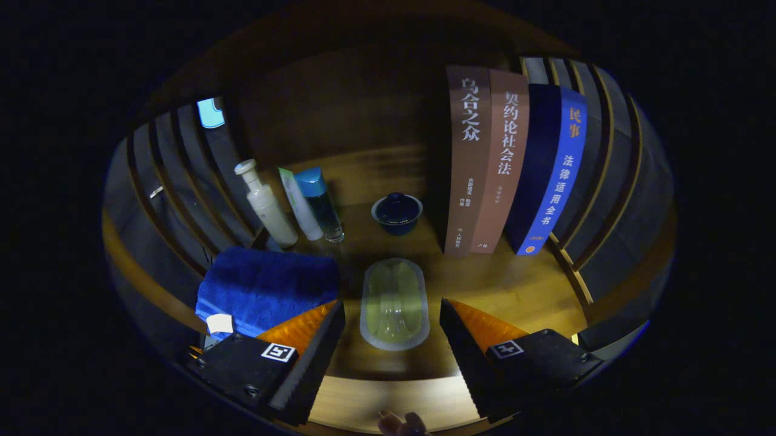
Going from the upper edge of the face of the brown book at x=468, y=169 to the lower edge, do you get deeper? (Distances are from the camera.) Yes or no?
yes
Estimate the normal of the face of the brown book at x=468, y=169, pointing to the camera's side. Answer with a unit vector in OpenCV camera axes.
(-0.13, 0.64, -0.76)
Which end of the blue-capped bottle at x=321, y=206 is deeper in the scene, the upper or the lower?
lower
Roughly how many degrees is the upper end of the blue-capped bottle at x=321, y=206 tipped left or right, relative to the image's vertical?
24 degrees left
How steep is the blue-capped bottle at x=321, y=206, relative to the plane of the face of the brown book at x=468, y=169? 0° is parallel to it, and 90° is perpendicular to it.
3 degrees
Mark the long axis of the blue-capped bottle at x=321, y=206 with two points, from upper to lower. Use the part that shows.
x=306, y=169 and x=339, y=242
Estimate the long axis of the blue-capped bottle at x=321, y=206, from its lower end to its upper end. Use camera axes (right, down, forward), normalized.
(-0.10, -0.74, -0.67)
